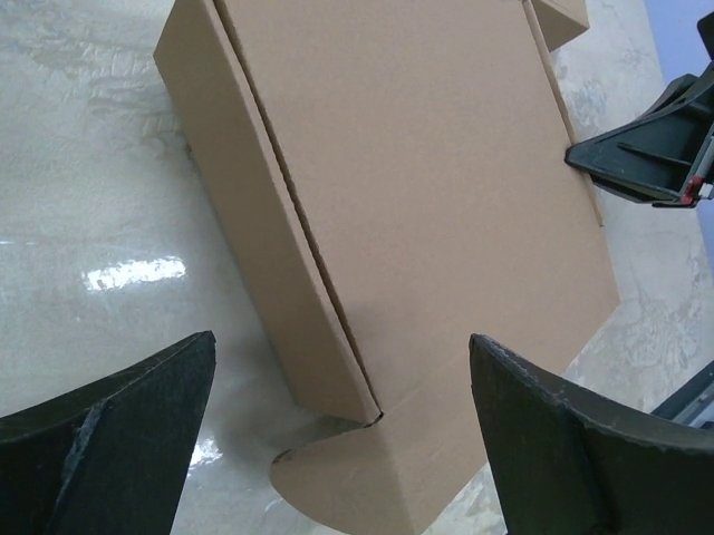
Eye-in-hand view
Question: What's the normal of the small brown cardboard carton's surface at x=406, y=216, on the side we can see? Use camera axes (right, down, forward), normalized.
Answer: x=0.60, y=-0.15, z=-0.78

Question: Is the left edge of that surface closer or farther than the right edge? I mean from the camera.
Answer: Closer.

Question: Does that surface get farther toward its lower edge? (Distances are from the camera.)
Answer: No.

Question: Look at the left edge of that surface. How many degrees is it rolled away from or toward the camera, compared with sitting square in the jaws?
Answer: Toward by 37°.

